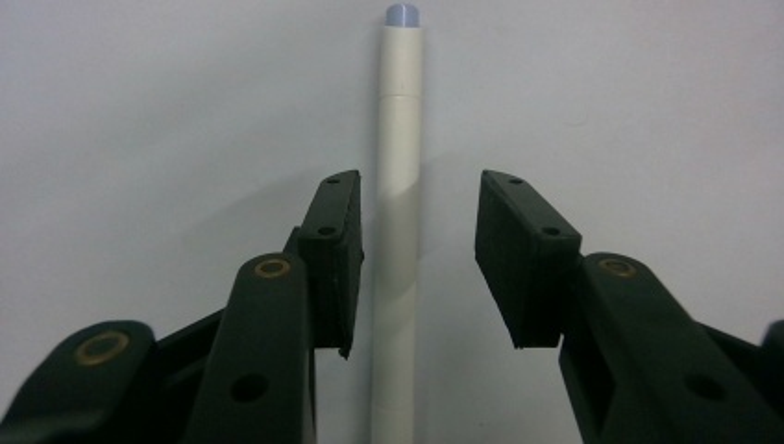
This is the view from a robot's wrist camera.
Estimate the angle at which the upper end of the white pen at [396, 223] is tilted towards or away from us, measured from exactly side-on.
0 deg
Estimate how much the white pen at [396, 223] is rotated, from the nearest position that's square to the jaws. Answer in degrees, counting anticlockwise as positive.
-1
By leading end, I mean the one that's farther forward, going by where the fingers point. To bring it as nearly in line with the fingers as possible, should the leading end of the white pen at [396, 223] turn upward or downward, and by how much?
turn it down by 72 deg
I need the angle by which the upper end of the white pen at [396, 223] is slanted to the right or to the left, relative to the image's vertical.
right by 1 deg
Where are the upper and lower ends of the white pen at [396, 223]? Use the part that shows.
[402, 4] and [391, 443]
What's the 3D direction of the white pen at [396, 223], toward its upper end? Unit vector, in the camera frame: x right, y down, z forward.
(0.02, -1.00, 0.01)
